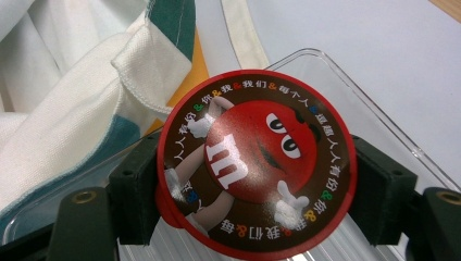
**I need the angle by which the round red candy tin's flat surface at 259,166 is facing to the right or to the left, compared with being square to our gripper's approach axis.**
to the right by 1 deg

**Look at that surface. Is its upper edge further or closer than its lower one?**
further

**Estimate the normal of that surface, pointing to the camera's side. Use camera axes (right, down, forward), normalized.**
(0.02, -0.32, -0.95)

